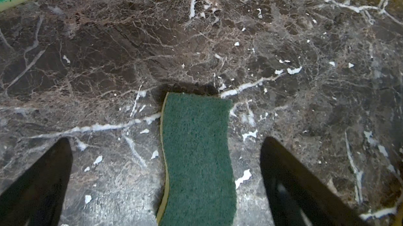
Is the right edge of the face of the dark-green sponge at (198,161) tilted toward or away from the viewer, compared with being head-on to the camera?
away

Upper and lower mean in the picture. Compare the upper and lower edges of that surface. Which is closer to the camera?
upper

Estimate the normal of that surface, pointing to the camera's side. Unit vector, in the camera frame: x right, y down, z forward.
x=0.36, y=0.11, z=-0.93

